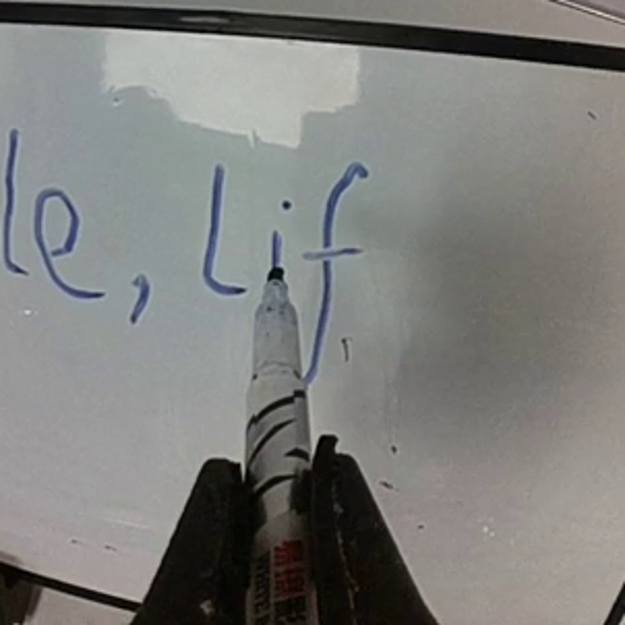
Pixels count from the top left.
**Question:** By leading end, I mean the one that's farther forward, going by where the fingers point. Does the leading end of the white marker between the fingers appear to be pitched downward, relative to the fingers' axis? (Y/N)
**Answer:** Y

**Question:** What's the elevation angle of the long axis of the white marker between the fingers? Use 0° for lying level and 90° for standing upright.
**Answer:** 32 deg

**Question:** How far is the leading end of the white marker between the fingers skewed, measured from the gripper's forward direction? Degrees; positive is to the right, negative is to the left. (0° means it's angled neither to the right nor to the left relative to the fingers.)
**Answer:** 0

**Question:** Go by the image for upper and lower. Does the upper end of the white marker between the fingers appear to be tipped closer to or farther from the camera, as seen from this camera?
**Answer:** farther from the camera

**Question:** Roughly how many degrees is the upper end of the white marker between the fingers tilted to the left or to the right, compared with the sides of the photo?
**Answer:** to the left by 1 deg

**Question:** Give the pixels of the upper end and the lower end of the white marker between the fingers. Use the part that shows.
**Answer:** (275, 268) and (279, 624)

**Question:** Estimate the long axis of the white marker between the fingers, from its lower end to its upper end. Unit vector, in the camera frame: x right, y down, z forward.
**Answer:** (-0.05, -0.46, 0.88)

